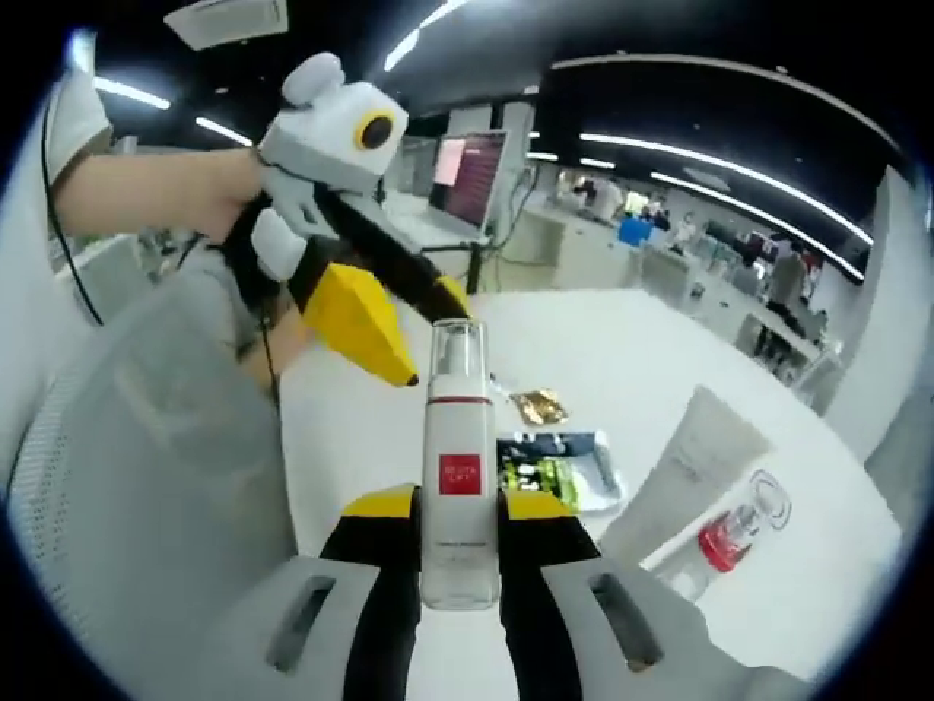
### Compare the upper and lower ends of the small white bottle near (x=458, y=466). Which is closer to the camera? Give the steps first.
Ends: lower (x=460, y=610); upper (x=457, y=320)
Axis, upper to lower (right, down, forward): x=0.02, y=0.85, z=-0.53
Result: Lower.

